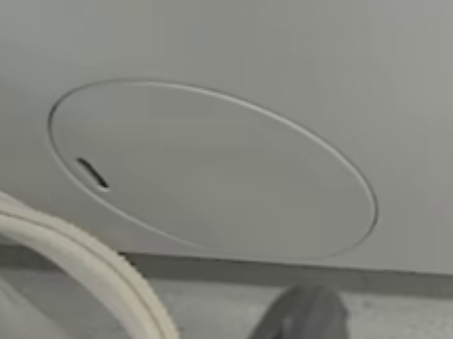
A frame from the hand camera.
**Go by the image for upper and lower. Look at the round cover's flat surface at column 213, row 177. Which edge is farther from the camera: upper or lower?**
Lower.

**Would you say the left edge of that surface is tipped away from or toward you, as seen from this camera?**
Away.

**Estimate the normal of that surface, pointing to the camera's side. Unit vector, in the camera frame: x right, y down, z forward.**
[-0.29, 0.83, -0.48]

